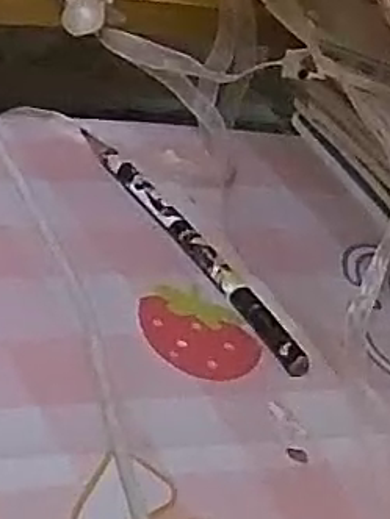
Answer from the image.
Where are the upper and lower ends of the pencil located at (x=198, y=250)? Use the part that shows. (x=83, y=132) and (x=305, y=374)
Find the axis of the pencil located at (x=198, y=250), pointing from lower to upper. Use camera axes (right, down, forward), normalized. x=-0.53, y=-0.55, z=0.64
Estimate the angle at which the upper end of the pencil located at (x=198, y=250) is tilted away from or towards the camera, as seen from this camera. 41° away.
